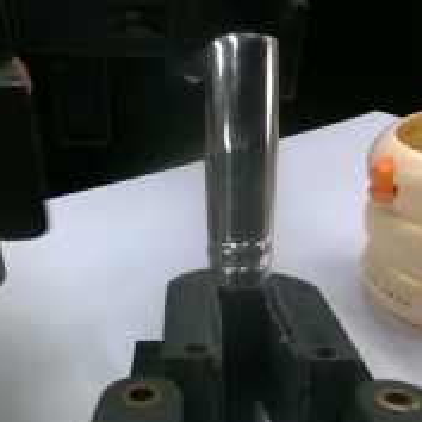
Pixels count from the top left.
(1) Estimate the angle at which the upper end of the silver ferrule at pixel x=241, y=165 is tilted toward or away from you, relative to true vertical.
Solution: Away from me by 25 degrees
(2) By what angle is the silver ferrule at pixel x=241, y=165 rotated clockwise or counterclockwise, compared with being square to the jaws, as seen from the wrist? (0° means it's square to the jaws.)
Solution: 0 degrees
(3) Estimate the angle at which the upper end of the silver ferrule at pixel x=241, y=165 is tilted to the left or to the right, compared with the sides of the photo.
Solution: To the right by 1 degree
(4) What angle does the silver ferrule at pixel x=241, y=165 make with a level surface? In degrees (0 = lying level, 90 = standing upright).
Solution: 64 degrees
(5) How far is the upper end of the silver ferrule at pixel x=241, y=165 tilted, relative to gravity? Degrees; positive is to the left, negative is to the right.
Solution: -7
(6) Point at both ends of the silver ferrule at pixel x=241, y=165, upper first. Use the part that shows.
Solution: x=243, y=34 and x=239, y=285
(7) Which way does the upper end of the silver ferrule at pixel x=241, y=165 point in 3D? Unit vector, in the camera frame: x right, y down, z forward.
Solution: (0.00, -1.00, -0.03)
